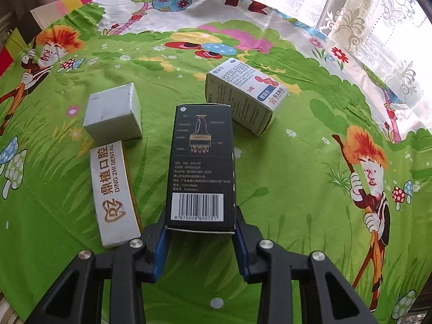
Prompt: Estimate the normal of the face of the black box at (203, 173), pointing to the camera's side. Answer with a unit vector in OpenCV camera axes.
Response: x=0.09, y=-0.41, z=-0.91

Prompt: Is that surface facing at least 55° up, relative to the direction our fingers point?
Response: No

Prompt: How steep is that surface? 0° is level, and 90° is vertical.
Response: 3°

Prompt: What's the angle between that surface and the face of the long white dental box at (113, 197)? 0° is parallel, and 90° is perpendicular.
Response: 3°

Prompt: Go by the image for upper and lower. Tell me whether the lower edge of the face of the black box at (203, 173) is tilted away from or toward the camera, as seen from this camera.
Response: Toward

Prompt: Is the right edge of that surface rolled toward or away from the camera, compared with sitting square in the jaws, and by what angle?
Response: Away by 1°

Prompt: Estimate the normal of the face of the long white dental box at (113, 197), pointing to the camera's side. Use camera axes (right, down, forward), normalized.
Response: x=0.14, y=-0.43, z=-0.89

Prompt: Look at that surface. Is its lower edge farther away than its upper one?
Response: No

